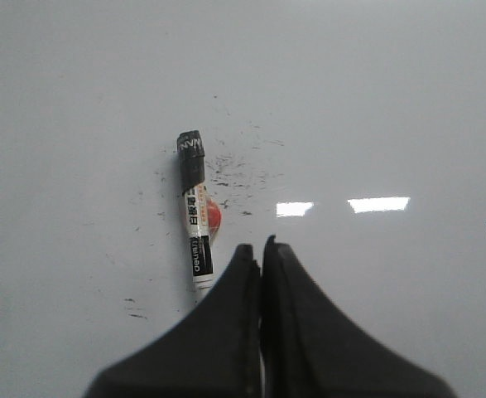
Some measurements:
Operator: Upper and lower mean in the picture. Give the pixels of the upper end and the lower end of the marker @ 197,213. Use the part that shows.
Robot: 189,131 and 204,299
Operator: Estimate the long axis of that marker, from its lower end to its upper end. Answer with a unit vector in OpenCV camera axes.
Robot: [-0.11, -0.99, 0.06]
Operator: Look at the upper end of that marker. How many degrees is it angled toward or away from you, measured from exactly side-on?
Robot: away by 2°
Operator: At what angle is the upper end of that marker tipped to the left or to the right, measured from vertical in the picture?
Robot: left by 5°
